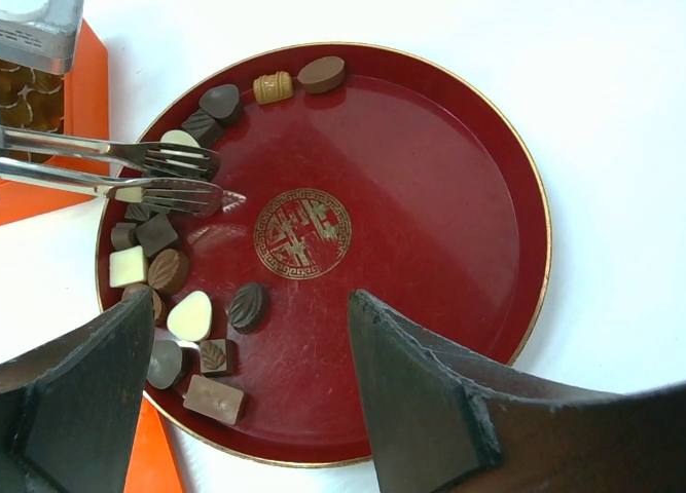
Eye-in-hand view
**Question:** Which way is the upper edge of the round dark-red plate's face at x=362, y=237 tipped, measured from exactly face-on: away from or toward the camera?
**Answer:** away from the camera

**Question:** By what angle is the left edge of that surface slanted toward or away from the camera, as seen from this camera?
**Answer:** away from the camera by 1°

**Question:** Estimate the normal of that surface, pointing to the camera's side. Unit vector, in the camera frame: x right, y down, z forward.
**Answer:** x=-0.06, y=-0.35, z=-0.94

